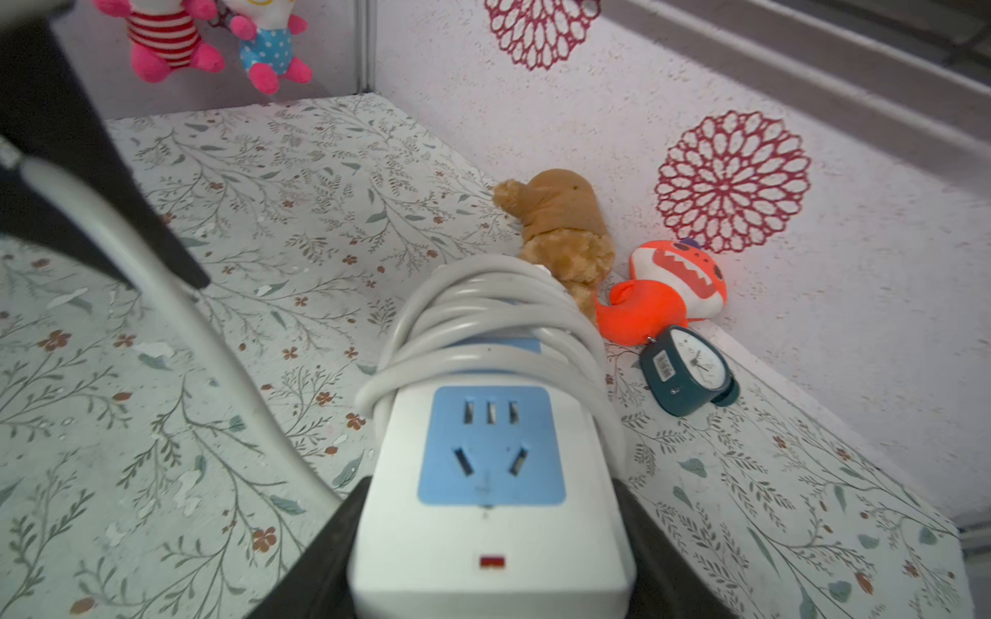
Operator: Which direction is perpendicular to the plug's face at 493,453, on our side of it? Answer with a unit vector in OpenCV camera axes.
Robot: (0.05, -0.77, -0.63)
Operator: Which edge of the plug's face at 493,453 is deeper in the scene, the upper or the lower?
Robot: the upper edge
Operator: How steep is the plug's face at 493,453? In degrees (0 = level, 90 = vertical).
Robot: 15°
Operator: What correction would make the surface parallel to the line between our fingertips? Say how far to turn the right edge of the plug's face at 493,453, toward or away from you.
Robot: turn it 2° toward me
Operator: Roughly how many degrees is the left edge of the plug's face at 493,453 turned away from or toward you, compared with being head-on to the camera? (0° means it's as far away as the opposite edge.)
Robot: 3° toward me
